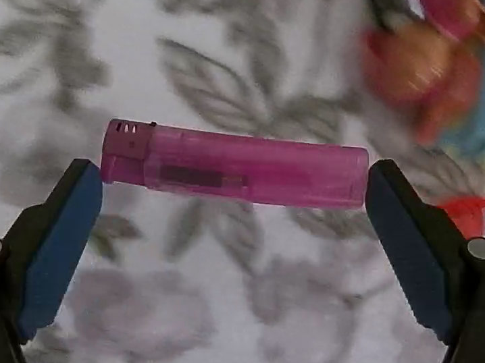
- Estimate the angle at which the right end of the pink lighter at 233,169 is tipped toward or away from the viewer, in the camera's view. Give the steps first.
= Ends: right 366,184; left 102,147
Axis, left to right (right, down, forward): x=0.99, y=0.14, z=0.06
Result: 2 degrees away
